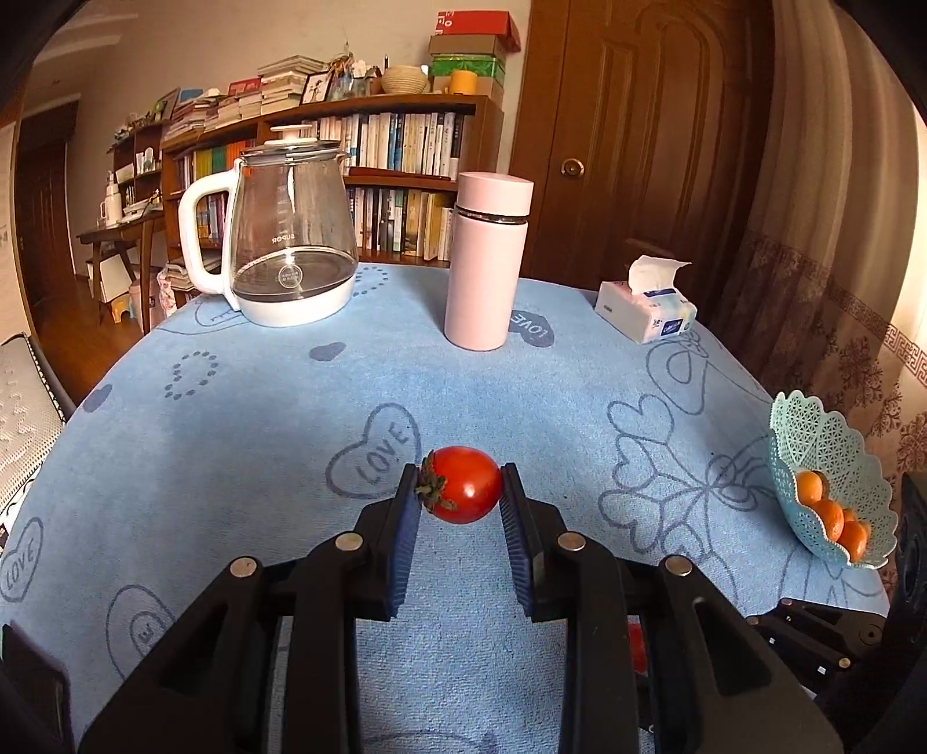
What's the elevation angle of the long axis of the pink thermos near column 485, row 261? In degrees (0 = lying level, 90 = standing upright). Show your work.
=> Ends: lower column 474, row 351; upper column 495, row 173
Axis, upper to lower (right, down, forward): [-0.09, 0.80, 0.60]
Up: [0.13, -0.79, -0.60]
Result: 88°
